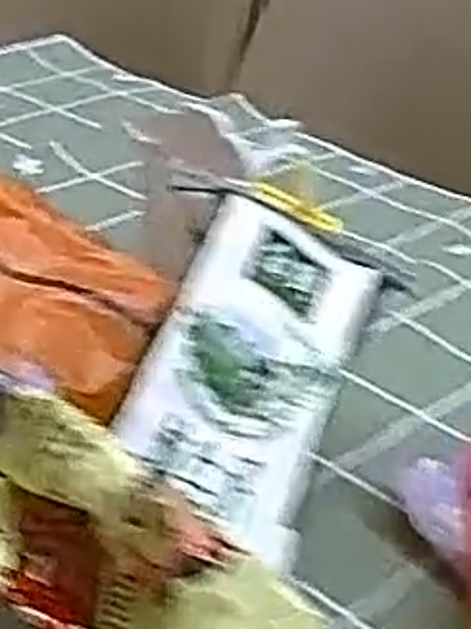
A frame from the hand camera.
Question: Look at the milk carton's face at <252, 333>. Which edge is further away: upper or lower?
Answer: Upper.

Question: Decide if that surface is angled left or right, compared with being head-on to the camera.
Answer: Right.

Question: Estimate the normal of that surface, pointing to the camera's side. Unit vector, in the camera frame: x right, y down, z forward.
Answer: [0.47, -0.52, -0.71]

